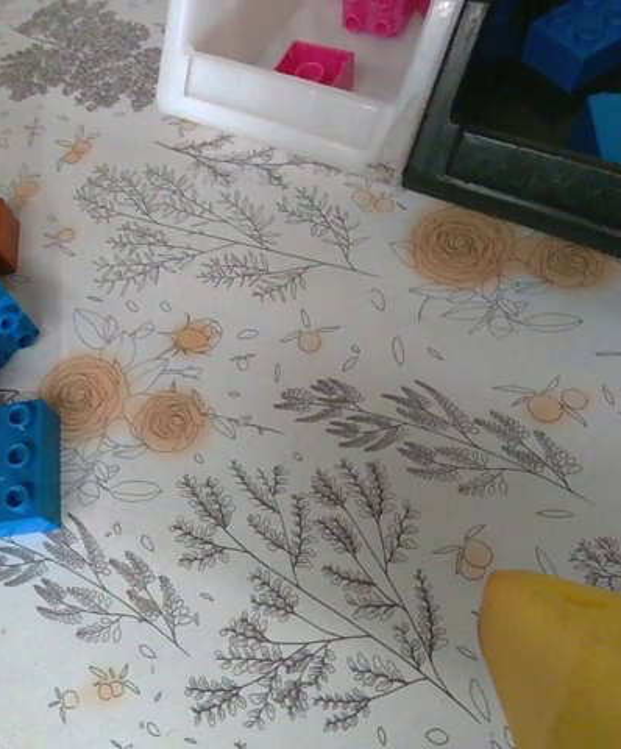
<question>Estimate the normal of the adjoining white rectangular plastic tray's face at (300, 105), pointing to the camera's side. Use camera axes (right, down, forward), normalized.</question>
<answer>[-0.40, 0.36, -0.84]</answer>
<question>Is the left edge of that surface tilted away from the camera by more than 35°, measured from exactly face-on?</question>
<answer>nope</answer>
